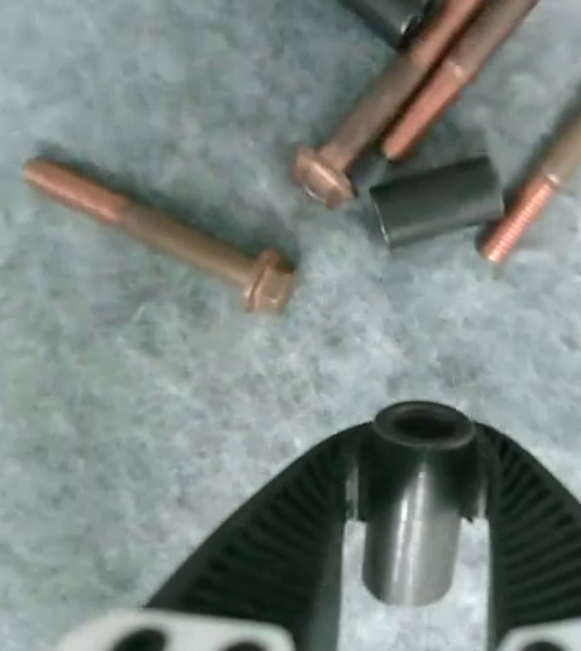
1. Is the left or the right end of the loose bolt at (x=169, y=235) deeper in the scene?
Left.
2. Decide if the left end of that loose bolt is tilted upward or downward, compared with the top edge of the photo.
Up.
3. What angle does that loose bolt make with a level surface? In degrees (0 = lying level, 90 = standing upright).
5 degrees.
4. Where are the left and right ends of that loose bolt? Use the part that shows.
(x=25, y=164) and (x=291, y=294)
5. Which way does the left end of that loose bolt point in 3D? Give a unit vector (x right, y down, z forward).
[-0.89, -0.44, 0.14]
